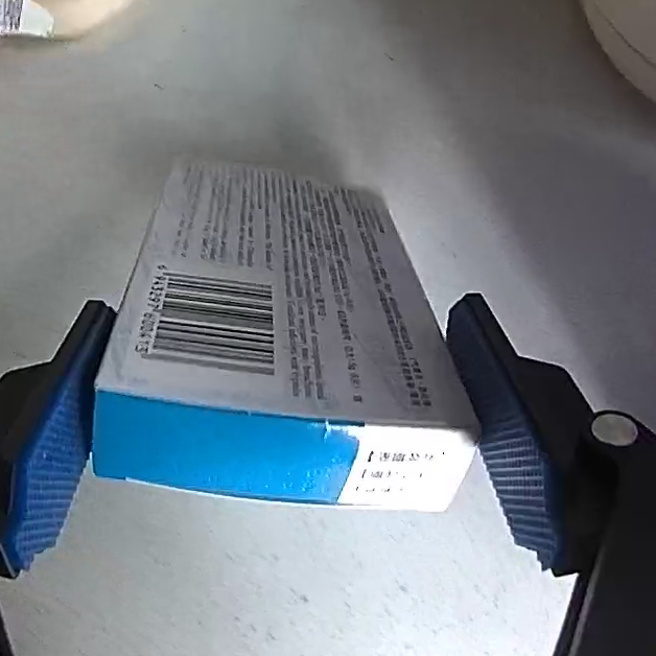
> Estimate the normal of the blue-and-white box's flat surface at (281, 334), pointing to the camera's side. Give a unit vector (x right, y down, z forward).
[0.17, -0.82, -0.54]
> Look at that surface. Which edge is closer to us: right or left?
Left.
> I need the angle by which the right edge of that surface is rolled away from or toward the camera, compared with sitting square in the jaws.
8° away.
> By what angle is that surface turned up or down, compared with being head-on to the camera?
55° up.
